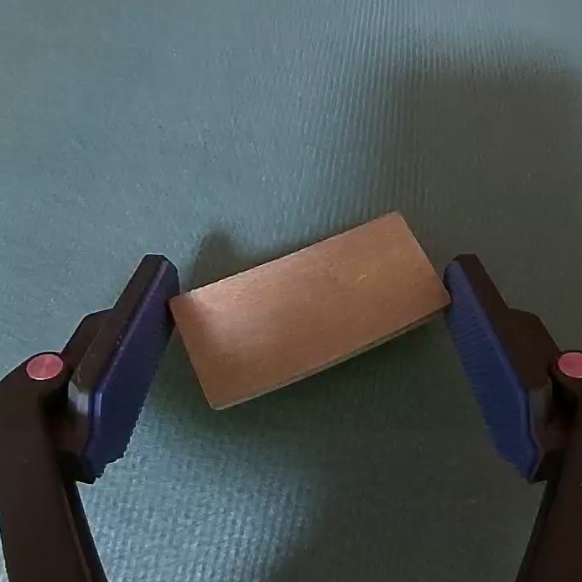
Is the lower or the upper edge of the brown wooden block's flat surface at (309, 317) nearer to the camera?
the lower edge

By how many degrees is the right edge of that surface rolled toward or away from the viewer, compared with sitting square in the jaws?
2 deg away from the viewer

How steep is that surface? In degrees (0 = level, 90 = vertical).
4 deg

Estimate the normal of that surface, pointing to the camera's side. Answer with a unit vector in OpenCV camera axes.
x=0.01, y=-0.41, z=-0.91

